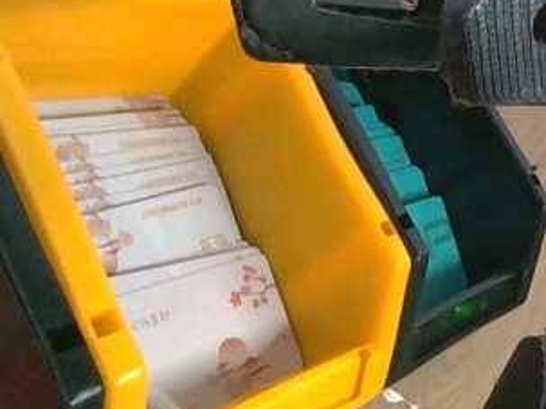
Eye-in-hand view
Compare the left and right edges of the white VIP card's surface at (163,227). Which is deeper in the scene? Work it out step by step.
Normal (right, down, forward): (0.54, -0.41, -0.74)
Result: right

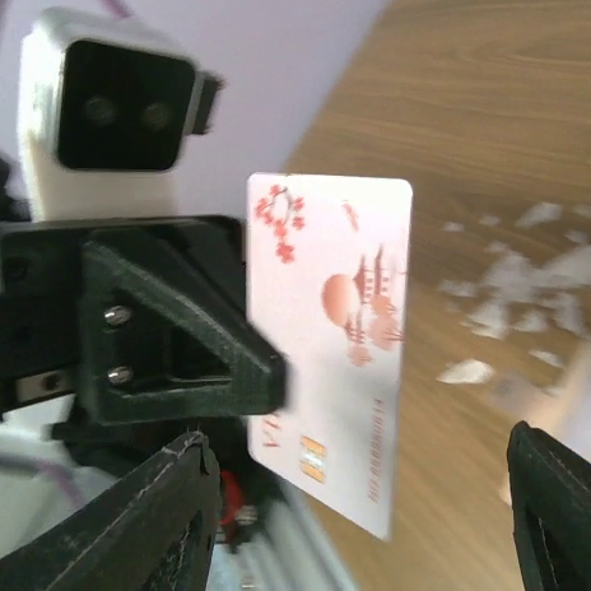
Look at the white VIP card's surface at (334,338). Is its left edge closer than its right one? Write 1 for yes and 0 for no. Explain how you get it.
Normal (right, down, forward): (-0.73, 0.17, -0.66)
Result: 0

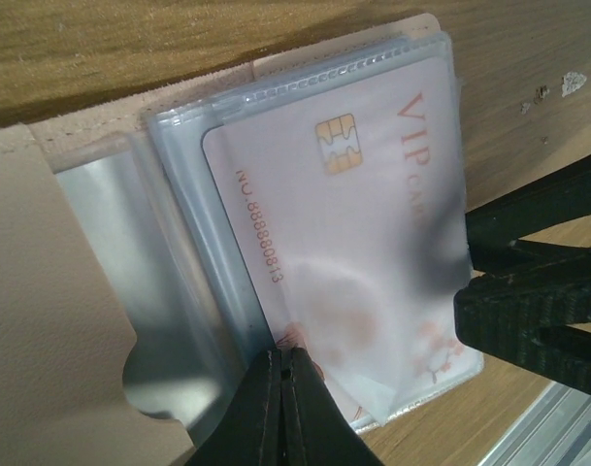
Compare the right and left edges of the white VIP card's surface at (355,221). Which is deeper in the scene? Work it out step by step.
Normal (right, down, forward): (0.39, 0.21, -0.90)
Result: right

